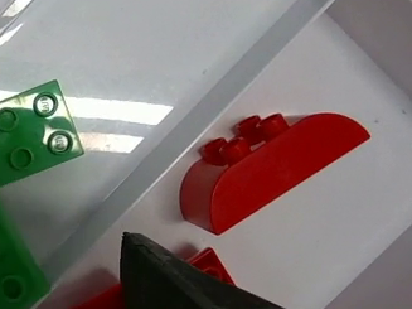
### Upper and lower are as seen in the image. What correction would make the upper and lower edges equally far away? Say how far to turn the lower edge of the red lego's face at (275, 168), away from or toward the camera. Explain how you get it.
Normal (right, down, forward): [0.37, 0.04, -0.93]
Result: Turn it 5 degrees toward the camera.

